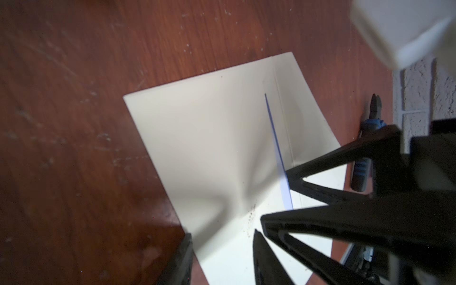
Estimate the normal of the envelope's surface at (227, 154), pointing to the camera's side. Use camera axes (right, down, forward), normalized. [0.58, 0.02, -0.81]
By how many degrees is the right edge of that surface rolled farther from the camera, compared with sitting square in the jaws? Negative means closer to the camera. 34
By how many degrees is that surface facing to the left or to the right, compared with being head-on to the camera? 36° right
